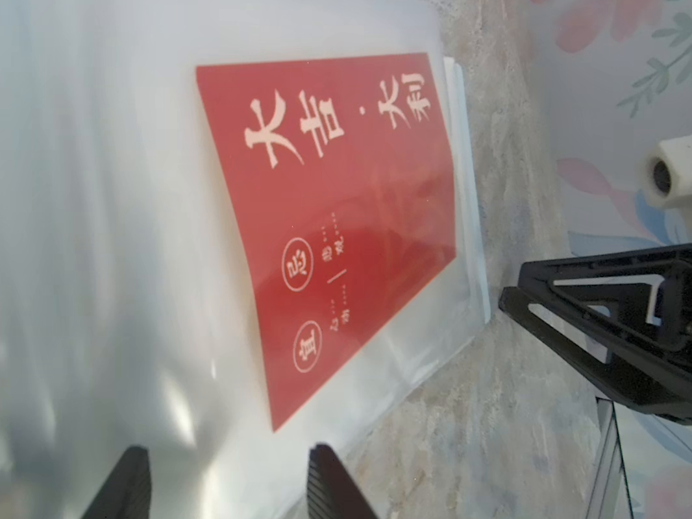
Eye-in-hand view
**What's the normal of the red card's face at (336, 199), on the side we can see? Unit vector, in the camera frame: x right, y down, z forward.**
[0.84, 0.00, -0.54]

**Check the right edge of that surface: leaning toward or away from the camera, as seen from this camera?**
Away

